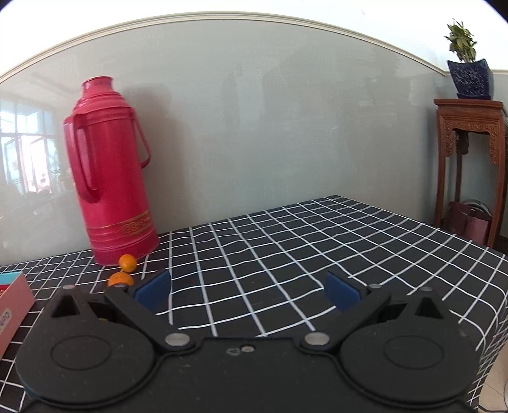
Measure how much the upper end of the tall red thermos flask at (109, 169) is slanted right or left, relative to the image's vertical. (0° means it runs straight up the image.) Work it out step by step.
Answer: Ends: upper (102, 75); lower (130, 261)
Result: 8° left
